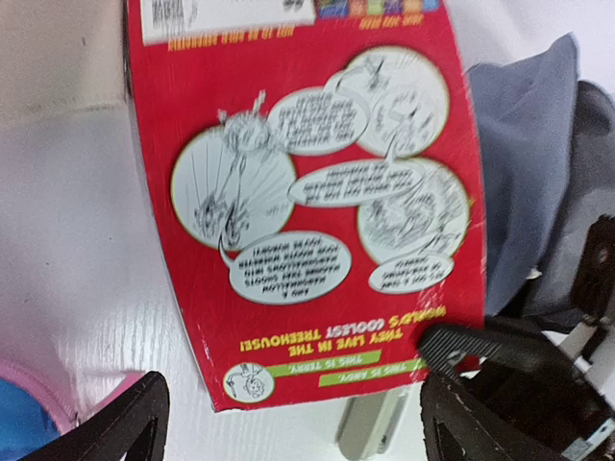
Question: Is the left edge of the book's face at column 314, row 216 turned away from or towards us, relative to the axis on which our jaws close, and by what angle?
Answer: towards us by 3 degrees

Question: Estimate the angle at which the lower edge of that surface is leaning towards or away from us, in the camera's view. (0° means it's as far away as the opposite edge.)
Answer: away from us by 12 degrees

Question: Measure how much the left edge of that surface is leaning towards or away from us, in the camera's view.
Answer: towards us by 5 degrees

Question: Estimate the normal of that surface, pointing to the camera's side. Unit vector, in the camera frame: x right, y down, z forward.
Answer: x=0.07, y=0.25, z=-0.96

